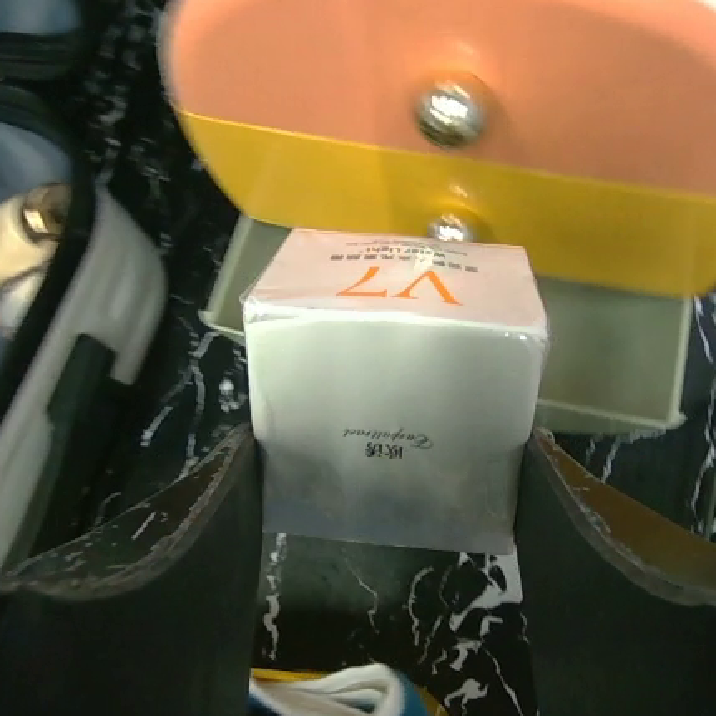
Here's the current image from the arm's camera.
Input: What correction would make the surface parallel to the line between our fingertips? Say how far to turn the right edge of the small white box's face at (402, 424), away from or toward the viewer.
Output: Turn it away from the viewer by 1 degree.
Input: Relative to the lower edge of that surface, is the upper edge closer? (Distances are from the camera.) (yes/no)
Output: Yes.
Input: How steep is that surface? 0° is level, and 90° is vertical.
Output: 41 degrees.
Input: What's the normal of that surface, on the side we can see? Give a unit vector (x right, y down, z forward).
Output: [-0.09, 0.42, -0.90]
